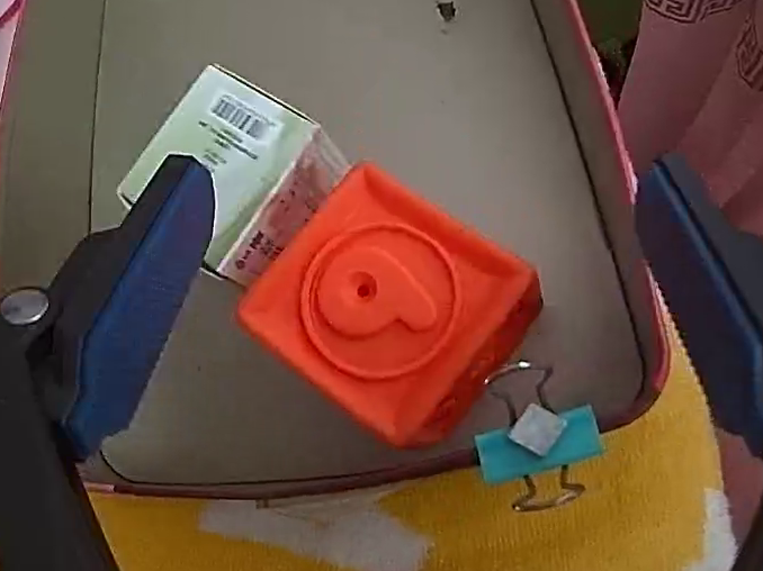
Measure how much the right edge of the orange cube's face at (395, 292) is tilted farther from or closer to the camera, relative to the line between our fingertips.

closer to the camera by 12 deg

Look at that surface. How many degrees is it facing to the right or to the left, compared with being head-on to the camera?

to the left by 14 deg

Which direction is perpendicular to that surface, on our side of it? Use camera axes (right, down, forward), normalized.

[-0.25, -0.20, -0.95]

